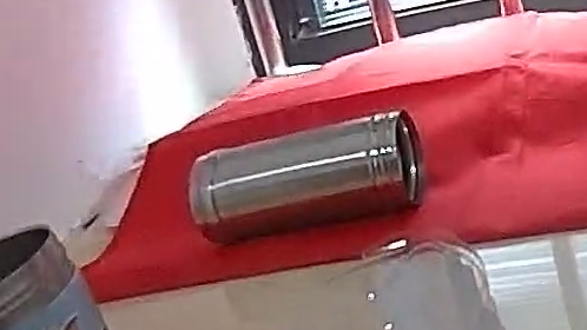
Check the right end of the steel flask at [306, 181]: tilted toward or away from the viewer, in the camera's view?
toward the viewer
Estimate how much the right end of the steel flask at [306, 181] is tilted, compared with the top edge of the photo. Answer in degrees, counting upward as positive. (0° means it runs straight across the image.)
11
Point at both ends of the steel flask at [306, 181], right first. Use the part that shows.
[422, 159] and [190, 205]
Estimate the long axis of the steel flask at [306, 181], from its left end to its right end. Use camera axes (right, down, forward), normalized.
x=0.90, y=-0.17, z=-0.40
